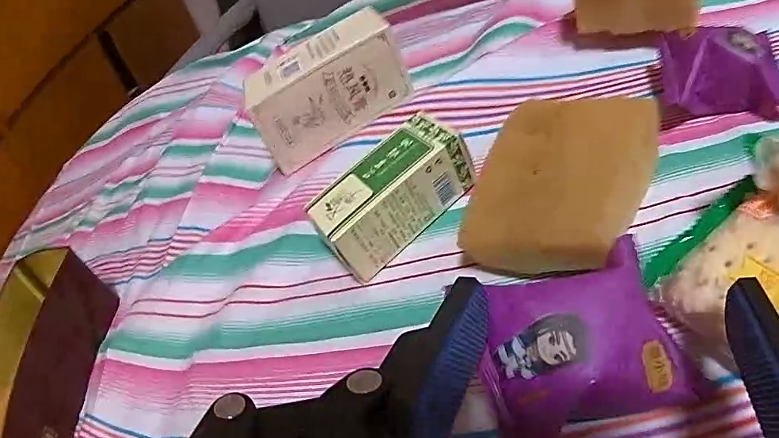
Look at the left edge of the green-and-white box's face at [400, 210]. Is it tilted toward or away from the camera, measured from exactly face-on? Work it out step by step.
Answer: Normal (right, down, forward): [0.49, 0.43, -0.76]
Result: Toward.
